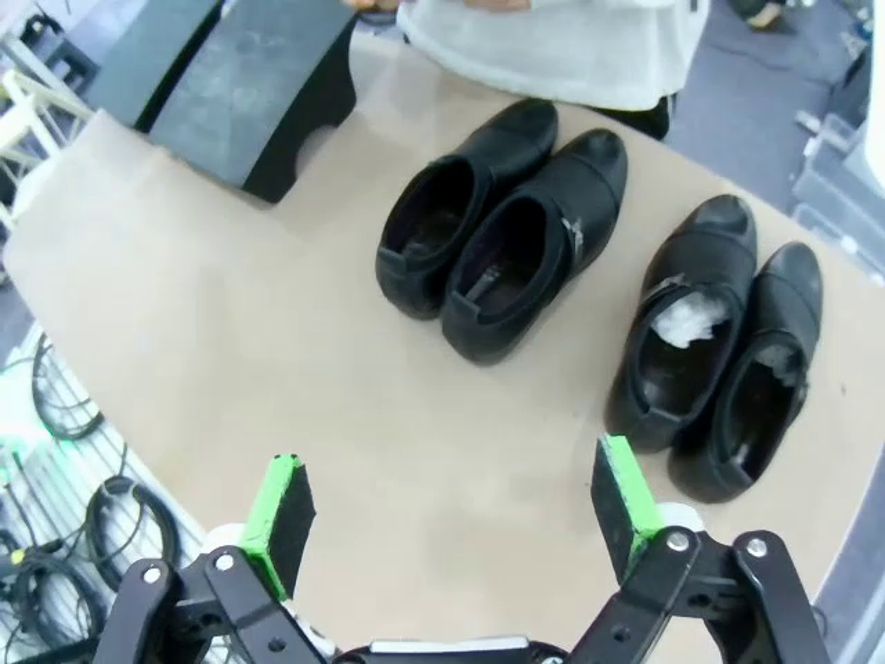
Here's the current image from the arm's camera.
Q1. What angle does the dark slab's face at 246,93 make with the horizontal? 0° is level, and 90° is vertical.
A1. 15 degrees

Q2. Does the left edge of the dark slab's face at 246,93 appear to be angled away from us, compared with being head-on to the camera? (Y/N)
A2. Y

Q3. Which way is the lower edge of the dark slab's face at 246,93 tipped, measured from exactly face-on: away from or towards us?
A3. towards

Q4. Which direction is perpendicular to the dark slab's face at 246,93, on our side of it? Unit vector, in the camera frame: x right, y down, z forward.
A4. (-0.29, -0.09, -0.95)

